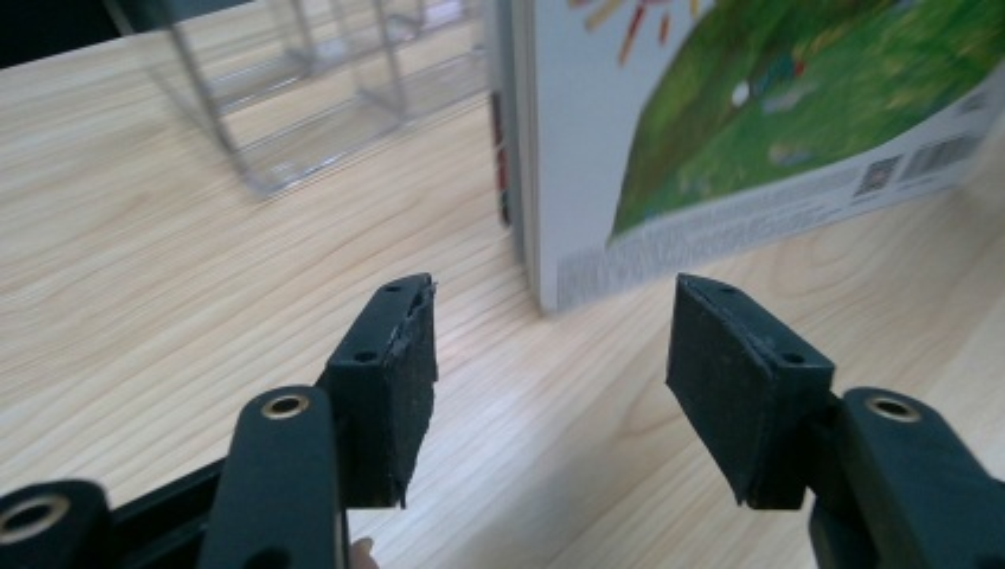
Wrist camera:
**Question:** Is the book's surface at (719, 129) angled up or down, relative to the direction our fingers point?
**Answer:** Down

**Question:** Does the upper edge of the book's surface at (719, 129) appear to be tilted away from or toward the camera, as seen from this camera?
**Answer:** Toward

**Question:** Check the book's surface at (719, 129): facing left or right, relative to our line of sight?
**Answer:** Right

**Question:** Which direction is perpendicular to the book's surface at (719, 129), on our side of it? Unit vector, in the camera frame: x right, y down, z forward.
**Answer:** x=0.34, y=0.62, z=-0.71

